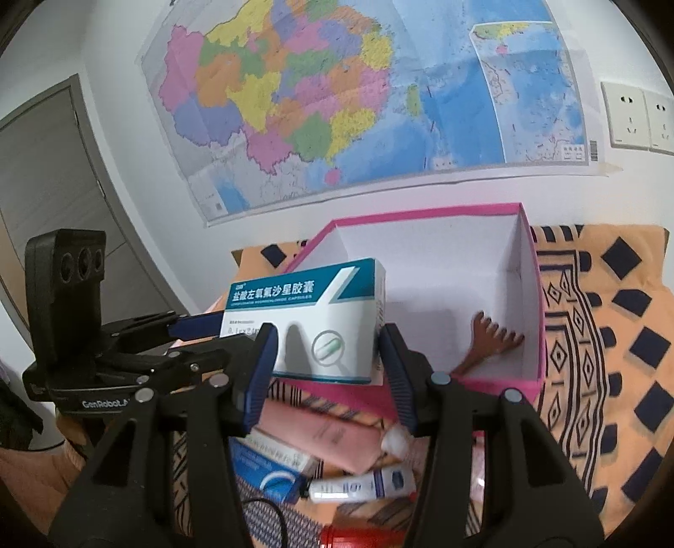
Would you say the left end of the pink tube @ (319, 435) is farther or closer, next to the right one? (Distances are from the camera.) farther
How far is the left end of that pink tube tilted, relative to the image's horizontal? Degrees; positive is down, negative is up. -21
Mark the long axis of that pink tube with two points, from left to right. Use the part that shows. (261, 409) and (379, 455)
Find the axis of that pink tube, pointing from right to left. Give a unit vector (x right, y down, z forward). x=-0.87, y=-0.05, z=0.49
